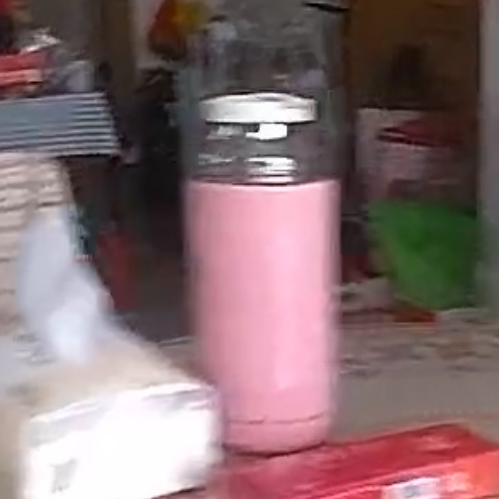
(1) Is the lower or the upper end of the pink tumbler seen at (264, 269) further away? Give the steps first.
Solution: Ends: lower (266, 452); upper (260, 89)
Axis, upper to lower (right, down, forward): x=0.01, y=0.99, z=0.12
Result: the lower end
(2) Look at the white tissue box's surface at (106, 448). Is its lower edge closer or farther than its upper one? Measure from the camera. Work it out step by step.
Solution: Normal (right, down, forward): x=0.41, y=0.13, z=-0.90
Result: farther
